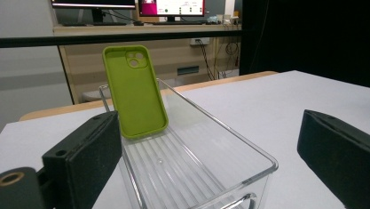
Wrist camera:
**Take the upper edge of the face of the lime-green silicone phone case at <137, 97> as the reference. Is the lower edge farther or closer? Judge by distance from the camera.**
Closer.

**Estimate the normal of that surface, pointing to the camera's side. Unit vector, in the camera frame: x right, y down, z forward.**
(0.32, -0.30, -0.90)

